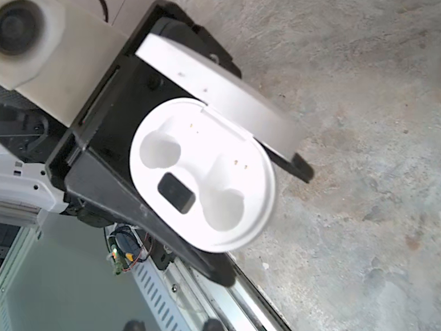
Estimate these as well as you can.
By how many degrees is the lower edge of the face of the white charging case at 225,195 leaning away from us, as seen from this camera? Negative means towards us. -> -9
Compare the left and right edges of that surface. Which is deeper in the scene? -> left
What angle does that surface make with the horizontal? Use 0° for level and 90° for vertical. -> 19°
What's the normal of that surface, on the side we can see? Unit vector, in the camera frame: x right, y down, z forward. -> x=-0.35, y=-0.22, z=-0.91
